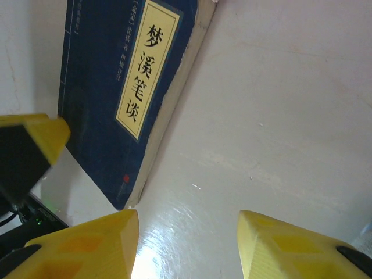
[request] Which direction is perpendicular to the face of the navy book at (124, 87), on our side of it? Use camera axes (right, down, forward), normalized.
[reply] (-0.57, 0.24, -0.79)
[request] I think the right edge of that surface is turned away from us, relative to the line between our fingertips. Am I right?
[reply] No
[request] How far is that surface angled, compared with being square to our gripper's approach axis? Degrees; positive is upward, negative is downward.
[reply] 9
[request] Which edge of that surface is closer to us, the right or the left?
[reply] Right
